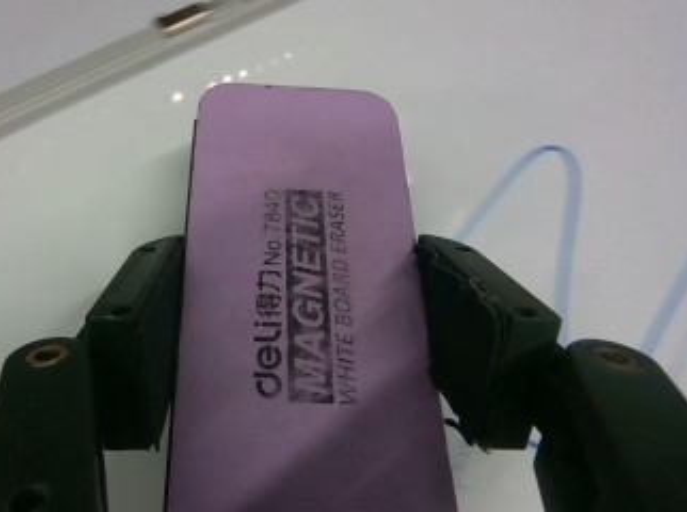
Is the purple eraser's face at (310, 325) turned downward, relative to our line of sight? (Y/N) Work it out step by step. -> Normal (right, down, forward): x=0.24, y=-0.41, z=-0.88
Result: N
